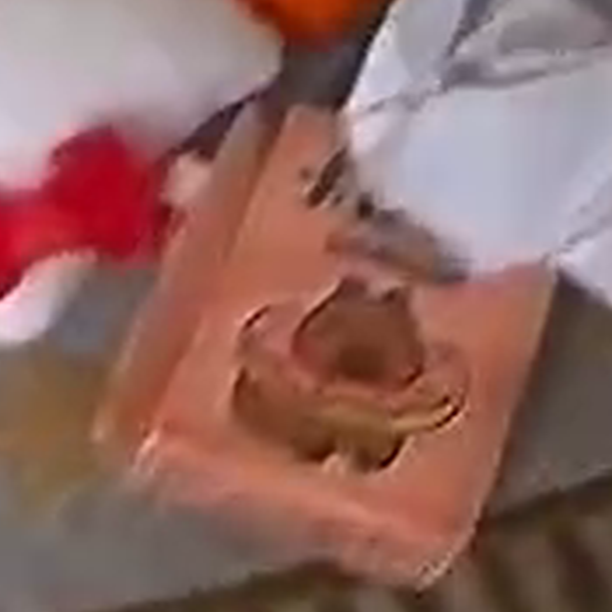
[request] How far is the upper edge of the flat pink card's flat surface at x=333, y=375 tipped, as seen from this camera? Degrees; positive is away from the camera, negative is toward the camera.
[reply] 23
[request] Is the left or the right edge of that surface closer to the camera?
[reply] left
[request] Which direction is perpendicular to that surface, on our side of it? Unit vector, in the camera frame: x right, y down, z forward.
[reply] (0.22, -0.41, -0.88)
